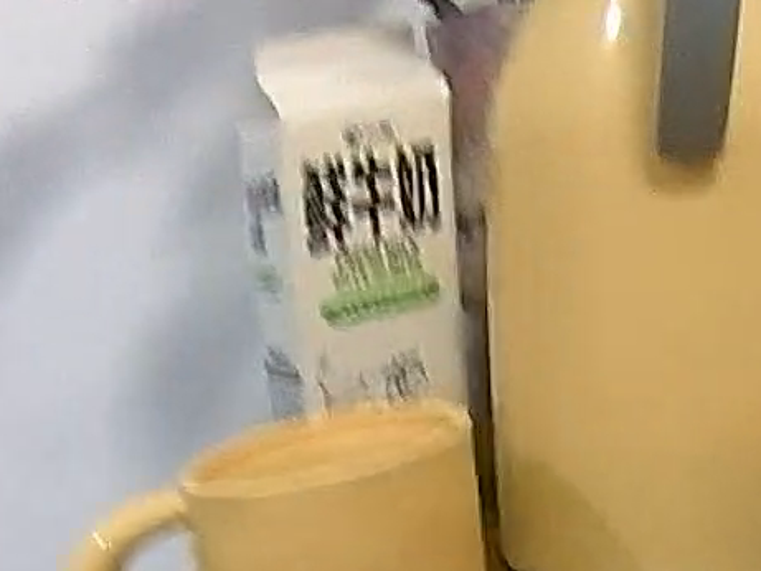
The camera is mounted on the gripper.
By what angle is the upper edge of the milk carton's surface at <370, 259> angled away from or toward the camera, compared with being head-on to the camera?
0 degrees

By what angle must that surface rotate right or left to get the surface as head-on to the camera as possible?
turn it 16 degrees left

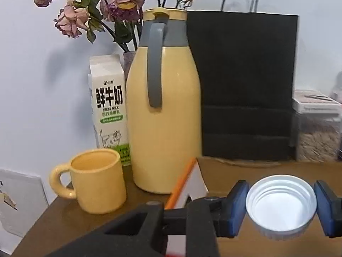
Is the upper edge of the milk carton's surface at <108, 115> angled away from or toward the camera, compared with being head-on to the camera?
toward

